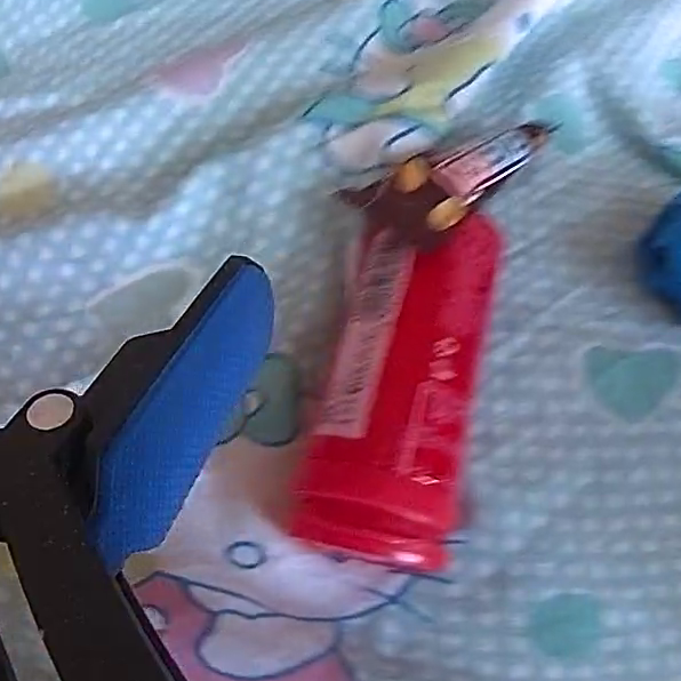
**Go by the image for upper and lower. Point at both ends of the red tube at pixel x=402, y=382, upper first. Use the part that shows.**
x=446, y=205 and x=362, y=558

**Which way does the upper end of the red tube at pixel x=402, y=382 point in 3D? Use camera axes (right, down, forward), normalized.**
[0.28, -0.87, 0.41]

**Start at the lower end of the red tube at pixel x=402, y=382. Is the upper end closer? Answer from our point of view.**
No.

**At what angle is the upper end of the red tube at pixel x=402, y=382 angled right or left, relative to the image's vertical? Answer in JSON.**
{"direction": "right", "degrees": 13}

